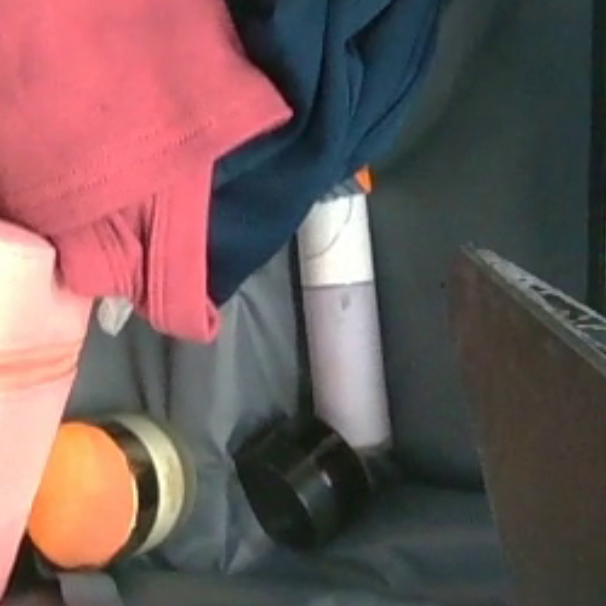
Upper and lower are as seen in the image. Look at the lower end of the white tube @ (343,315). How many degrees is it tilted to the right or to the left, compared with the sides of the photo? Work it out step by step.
Ends: lower (353,455); upper (333,182)
Result: 4 deg right.
